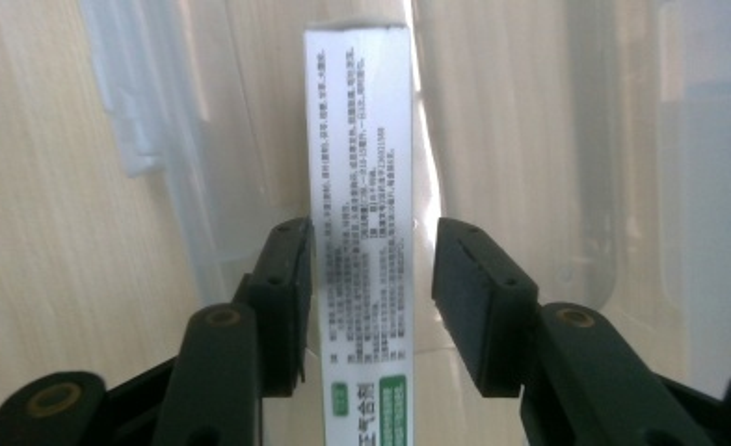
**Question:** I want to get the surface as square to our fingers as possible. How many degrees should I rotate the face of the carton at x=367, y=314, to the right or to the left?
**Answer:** Turn it to the left by 1 deg

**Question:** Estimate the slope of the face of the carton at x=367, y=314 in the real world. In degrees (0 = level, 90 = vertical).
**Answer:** 5 deg

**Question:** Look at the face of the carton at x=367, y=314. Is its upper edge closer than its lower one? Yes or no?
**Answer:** Yes

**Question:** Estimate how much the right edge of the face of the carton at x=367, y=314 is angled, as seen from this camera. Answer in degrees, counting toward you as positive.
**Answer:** -6

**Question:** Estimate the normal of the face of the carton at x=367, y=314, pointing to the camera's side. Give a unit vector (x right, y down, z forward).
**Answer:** [0.09, 0.14, -0.99]

